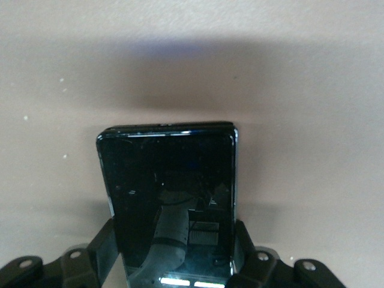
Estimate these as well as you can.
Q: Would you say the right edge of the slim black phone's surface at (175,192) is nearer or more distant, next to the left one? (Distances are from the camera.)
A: Nearer.
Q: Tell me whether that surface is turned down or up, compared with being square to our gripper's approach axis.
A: Down.
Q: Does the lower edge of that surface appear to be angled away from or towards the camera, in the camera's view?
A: Away.
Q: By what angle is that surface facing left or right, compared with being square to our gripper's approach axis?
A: 5 degrees left.
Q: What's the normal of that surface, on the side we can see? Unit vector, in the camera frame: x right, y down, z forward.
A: x=-0.07, y=0.32, z=-0.94
